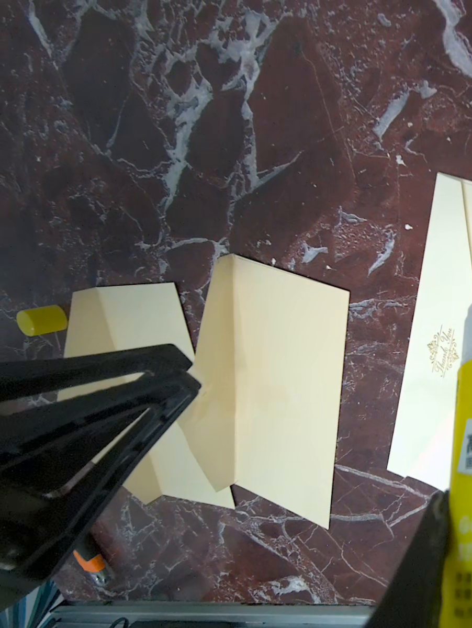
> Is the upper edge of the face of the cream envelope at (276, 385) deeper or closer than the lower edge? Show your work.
Normal (right, down, forward): [-0.77, 0.24, -0.60]
Result: closer
